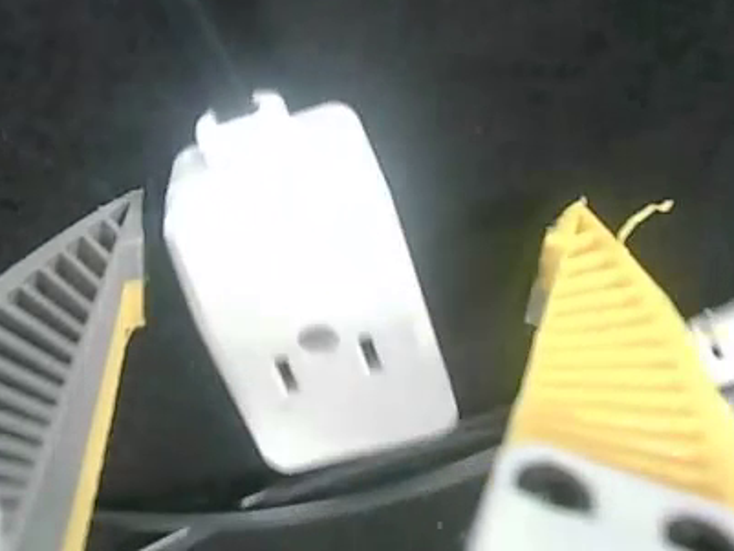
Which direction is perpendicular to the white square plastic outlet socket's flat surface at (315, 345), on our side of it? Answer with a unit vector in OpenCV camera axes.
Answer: x=0.06, y=0.60, z=-0.80
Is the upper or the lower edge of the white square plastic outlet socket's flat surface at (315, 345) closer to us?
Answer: the upper edge
